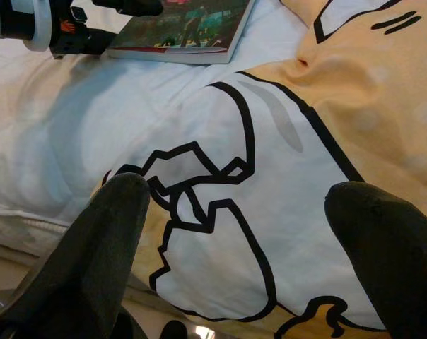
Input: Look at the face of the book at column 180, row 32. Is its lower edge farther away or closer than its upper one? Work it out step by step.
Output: Normal (right, down, forward): [-0.27, -0.51, -0.82]
Result: closer
